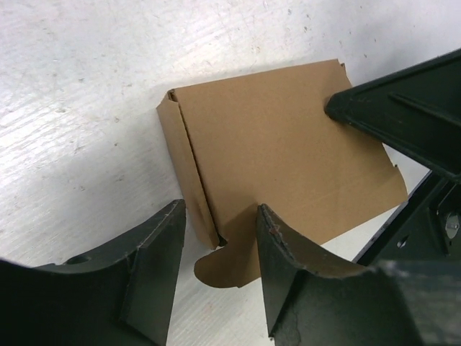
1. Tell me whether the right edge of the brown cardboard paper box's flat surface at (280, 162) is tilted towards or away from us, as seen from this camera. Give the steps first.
Normal (right, down, forward): x=0.35, y=-0.13, z=-0.93
Result: Away
